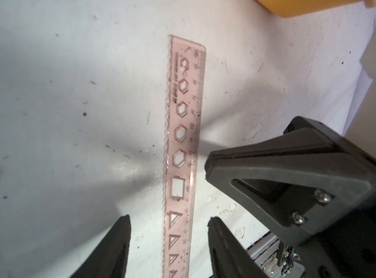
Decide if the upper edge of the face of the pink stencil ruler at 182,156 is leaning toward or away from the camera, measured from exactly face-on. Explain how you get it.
Normal (right, down, forward): x=0.65, y=0.22, z=-0.73
Result: Toward.

